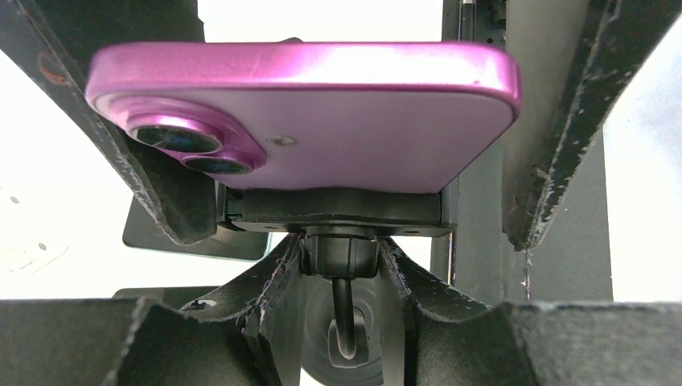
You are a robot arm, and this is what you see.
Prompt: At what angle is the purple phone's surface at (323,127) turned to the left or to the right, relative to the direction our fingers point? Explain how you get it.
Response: Normal (right, down, forward): (-0.04, 0.96, -0.27)
Fingers: (0.01, -0.76, 0.65)
Result: 2 degrees to the left

